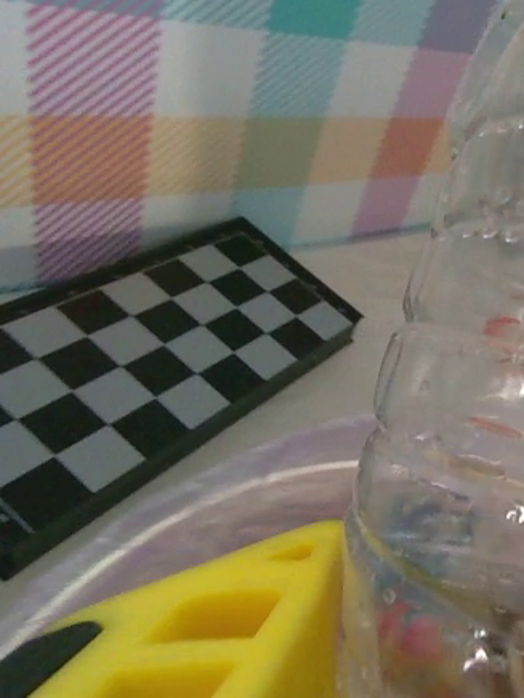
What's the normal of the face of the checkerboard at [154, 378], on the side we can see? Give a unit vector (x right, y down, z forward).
(0.18, -0.64, -0.75)
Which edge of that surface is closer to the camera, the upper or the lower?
lower
